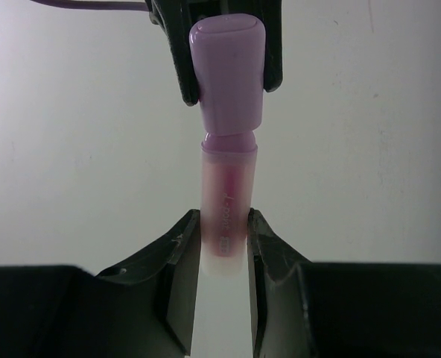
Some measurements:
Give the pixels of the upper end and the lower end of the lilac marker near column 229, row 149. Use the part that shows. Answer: column 231, row 14 and column 226, row 273
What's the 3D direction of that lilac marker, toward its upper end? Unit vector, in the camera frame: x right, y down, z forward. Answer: (0.00, -0.87, -0.49)
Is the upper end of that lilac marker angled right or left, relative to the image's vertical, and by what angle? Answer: Right by 1 deg
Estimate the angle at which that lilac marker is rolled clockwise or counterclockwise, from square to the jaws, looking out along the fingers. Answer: Clockwise by 2 deg
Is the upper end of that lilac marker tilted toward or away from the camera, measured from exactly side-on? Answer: Toward
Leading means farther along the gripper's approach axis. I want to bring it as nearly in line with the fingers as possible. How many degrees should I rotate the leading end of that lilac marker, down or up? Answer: Turn it down by 69 deg
